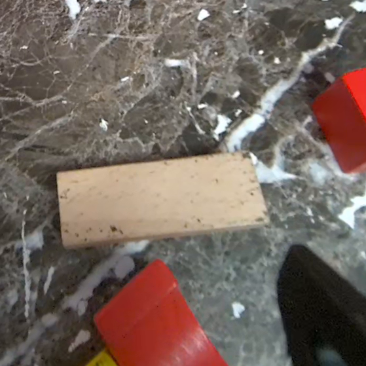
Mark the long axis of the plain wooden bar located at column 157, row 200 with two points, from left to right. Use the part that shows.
column 59, row 211 and column 261, row 188
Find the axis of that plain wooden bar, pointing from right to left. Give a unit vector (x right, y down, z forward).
x=-0.97, y=0.14, z=-0.19
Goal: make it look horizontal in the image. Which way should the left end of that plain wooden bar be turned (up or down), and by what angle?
turn it up by 6 degrees
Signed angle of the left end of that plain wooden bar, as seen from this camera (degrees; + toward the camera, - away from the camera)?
8
